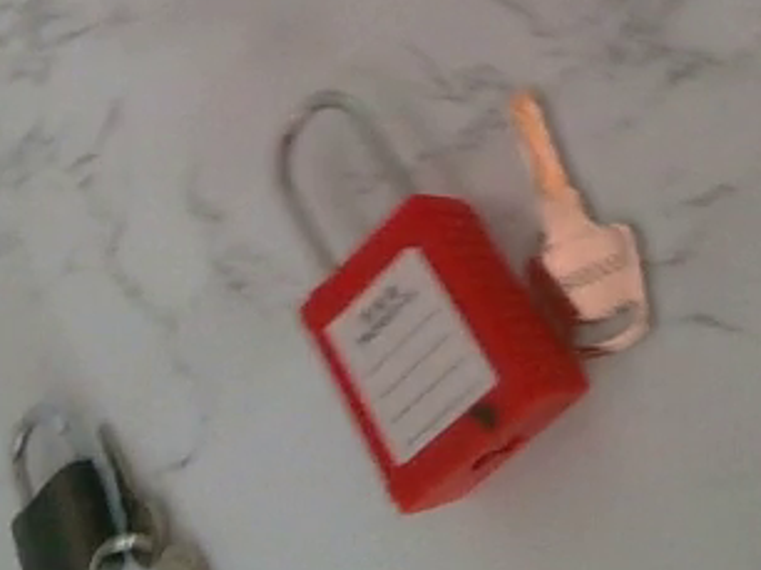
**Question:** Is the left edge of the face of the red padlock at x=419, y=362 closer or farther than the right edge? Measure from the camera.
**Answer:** farther

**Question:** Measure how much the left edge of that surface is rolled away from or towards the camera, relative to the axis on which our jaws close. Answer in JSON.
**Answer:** {"direction": "away", "degrees": 37}

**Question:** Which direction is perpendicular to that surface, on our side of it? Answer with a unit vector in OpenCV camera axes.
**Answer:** (-0.60, 0.01, -0.80)

